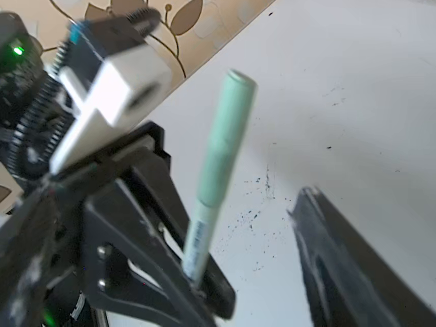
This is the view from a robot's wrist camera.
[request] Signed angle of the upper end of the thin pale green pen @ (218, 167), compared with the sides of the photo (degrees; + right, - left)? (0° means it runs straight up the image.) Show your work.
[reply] Ends: upper (244, 73); lower (187, 280)
Result: 15
